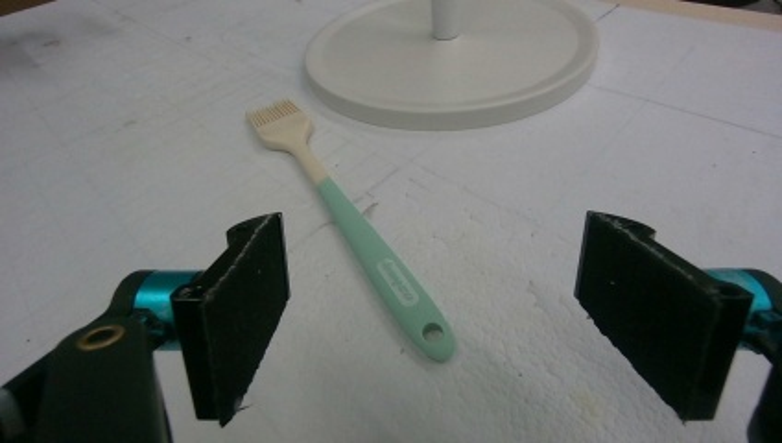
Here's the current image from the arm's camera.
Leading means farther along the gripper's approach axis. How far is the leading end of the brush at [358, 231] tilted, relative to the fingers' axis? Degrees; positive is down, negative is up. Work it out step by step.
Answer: Ends: upper [265, 101]; lower [448, 359]
Axis, lower to upper (right, down, forward): [-0.49, -0.61, 0.63]
Fingers: [-0.01, -0.31, 0.95]
Result: -26
